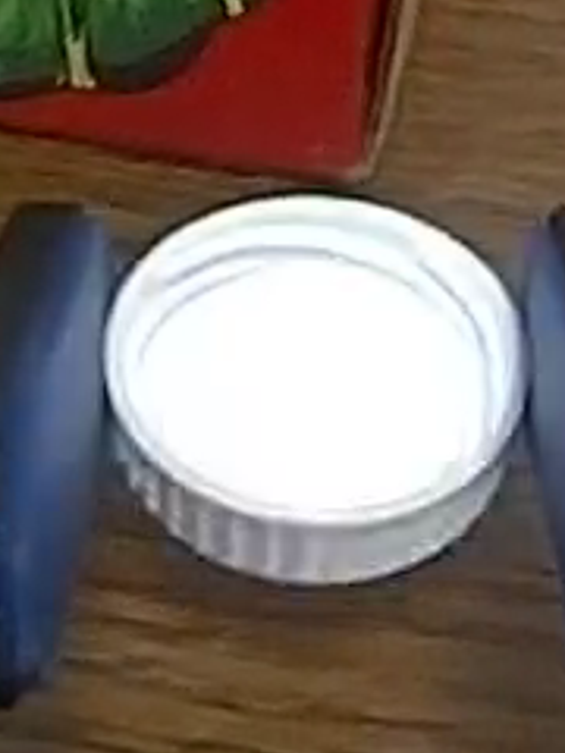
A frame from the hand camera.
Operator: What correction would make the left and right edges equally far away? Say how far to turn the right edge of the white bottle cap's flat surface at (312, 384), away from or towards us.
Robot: Turn it towards us by 8 deg
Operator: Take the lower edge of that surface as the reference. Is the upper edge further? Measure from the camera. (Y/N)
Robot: Y
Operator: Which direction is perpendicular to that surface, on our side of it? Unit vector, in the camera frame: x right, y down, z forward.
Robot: (0.09, -0.65, -0.75)
